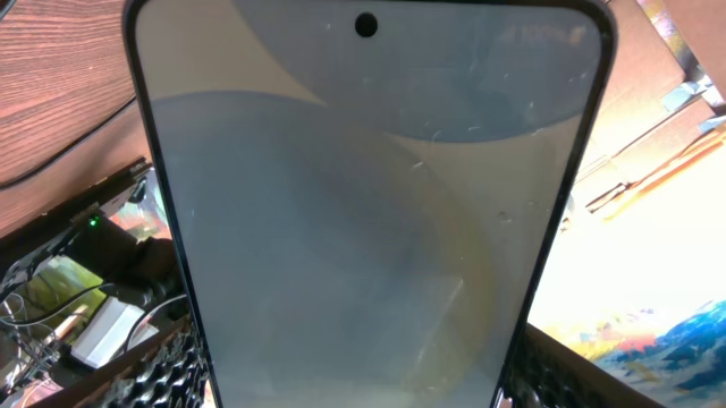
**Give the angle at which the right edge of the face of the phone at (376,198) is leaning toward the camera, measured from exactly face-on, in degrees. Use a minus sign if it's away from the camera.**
1

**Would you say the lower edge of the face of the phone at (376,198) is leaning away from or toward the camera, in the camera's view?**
Away from the camera.

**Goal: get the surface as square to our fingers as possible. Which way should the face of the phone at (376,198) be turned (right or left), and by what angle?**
Turn it 2° right.

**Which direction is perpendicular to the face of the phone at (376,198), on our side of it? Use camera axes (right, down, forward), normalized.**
(-0.04, 0.43, -0.90)

